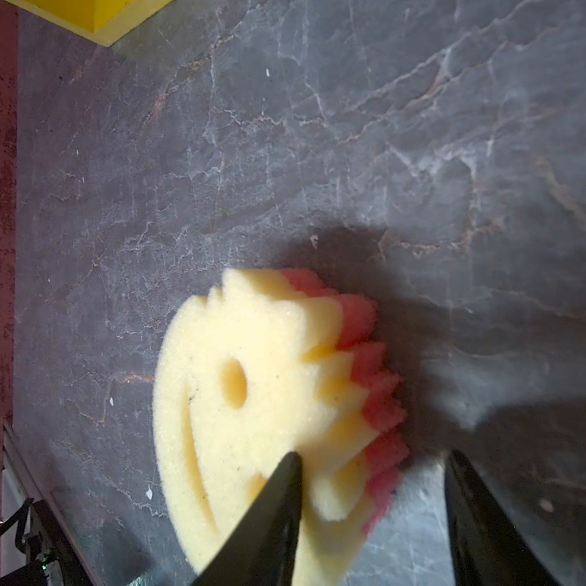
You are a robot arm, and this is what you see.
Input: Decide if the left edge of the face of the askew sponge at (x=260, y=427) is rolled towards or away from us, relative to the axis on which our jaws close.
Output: away from us
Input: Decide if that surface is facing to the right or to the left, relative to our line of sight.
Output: to the left
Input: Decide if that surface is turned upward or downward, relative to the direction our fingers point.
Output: upward
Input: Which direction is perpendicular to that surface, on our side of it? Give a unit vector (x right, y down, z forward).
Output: x=-0.73, y=0.03, z=-0.68
